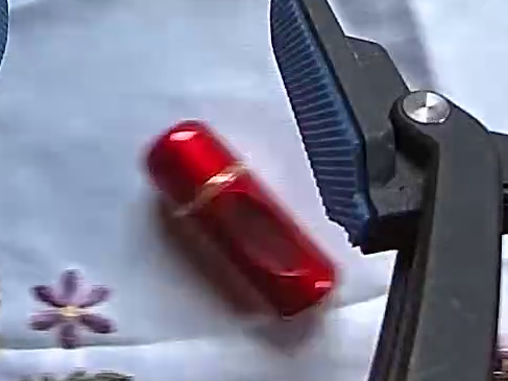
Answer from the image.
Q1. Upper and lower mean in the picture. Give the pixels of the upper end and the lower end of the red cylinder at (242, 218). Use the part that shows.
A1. (166, 131) and (320, 301)

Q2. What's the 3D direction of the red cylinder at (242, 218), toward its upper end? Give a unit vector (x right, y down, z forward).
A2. (-0.65, -0.75, 0.09)

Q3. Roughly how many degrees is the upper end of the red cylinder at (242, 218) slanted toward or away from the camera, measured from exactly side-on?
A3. away from the camera by 4°

